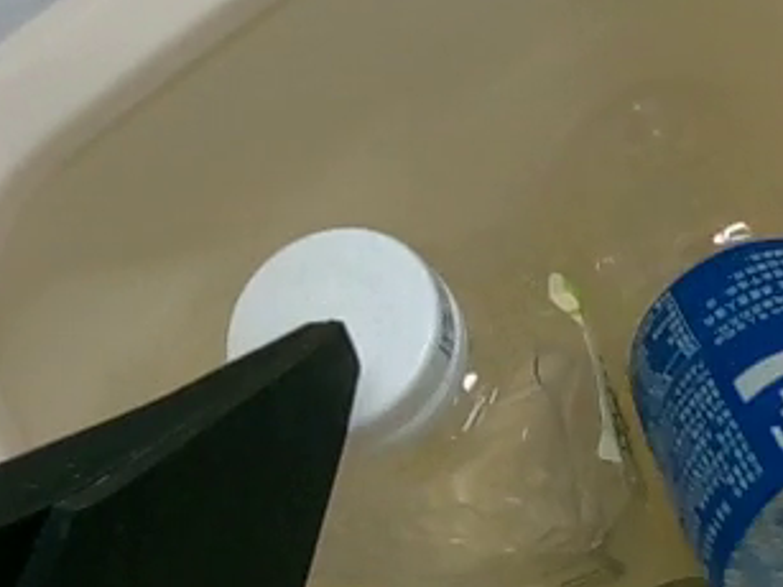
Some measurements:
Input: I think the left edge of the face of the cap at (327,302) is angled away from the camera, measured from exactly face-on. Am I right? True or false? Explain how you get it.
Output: Normal (right, down, forward): (-0.22, -0.41, -0.88)
Result: true
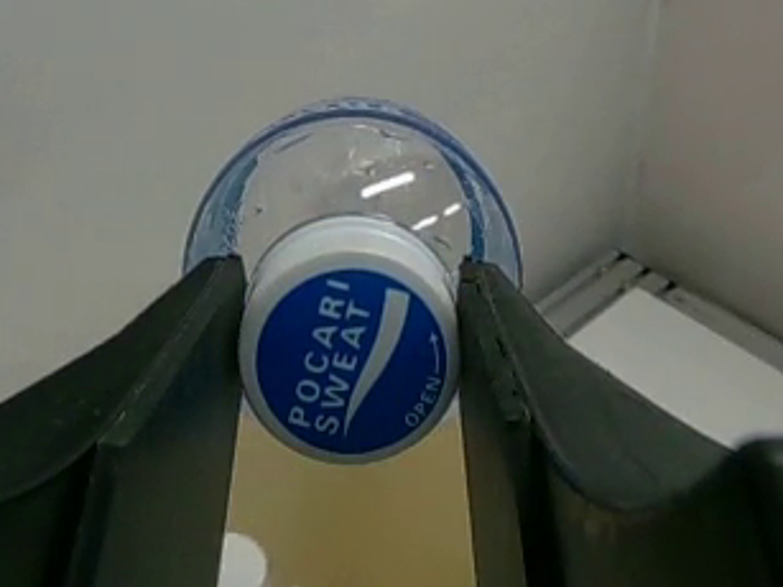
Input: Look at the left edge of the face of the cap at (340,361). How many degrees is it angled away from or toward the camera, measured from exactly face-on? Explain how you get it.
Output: Normal (right, down, forward): (0.14, 0.29, -0.95)
Result: toward the camera by 6°
